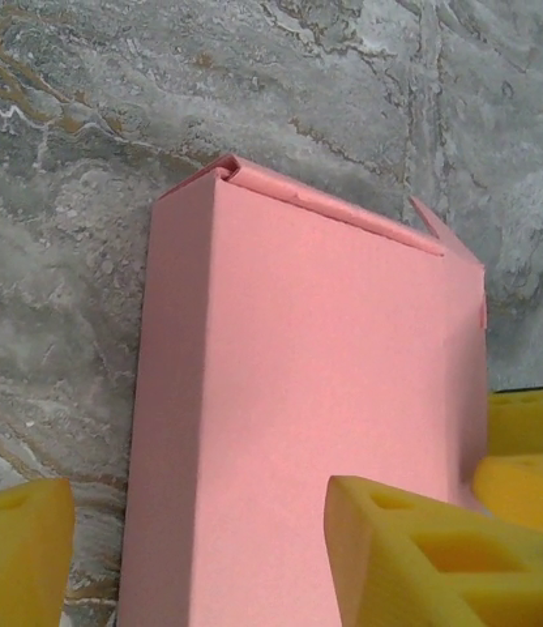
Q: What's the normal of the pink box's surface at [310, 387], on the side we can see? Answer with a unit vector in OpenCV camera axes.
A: [0.69, -0.07, -0.72]
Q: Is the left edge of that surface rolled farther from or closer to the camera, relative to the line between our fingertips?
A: closer to the camera
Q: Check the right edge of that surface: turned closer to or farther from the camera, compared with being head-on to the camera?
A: farther from the camera
